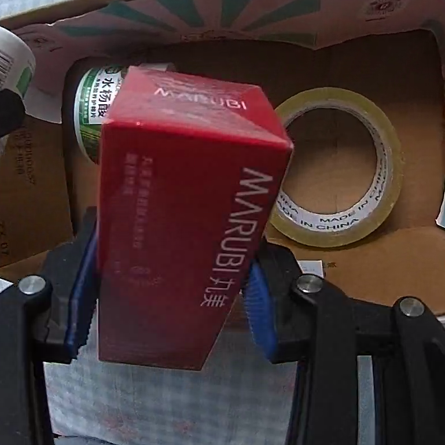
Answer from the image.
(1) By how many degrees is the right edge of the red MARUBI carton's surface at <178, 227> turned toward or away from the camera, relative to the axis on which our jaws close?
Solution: Toward the camera by 4 degrees.
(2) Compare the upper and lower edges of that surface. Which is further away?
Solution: The lower edge.
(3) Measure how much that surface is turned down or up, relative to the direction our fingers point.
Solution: Down by 8 degrees.
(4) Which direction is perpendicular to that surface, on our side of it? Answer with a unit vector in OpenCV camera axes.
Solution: [0.07, 0.61, -0.79]
